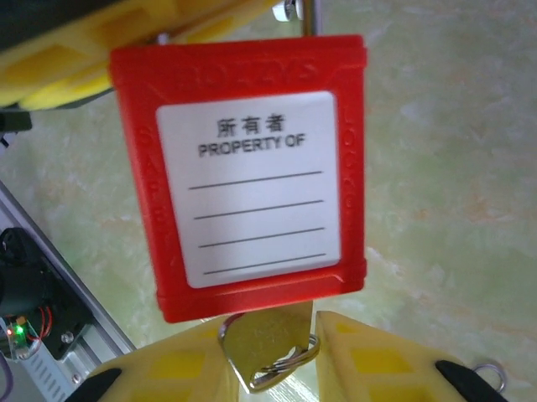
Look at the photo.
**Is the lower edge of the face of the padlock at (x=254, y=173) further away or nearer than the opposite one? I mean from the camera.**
further away

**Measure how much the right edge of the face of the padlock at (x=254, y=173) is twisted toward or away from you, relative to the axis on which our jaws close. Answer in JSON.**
{"direction": "away", "degrees": 11}

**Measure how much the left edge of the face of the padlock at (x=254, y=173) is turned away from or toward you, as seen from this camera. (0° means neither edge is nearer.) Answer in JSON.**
{"direction": "toward", "degrees": 8}

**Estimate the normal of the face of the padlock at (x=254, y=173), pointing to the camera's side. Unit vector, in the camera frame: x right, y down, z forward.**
x=0.18, y=0.27, z=-0.95

